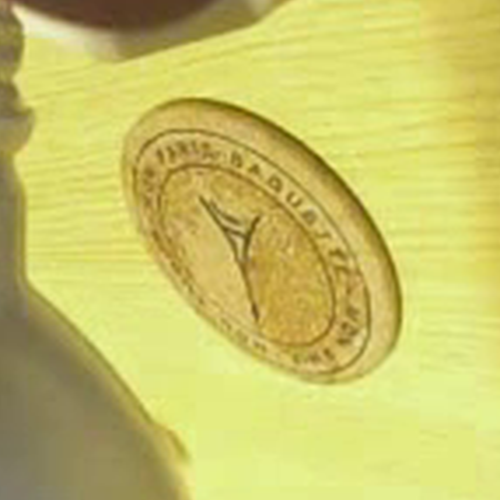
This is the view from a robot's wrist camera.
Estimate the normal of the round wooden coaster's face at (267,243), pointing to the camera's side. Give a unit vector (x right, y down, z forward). (-0.64, 0.53, -0.55)
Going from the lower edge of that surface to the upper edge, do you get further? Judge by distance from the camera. no
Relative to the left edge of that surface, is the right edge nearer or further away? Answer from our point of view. nearer
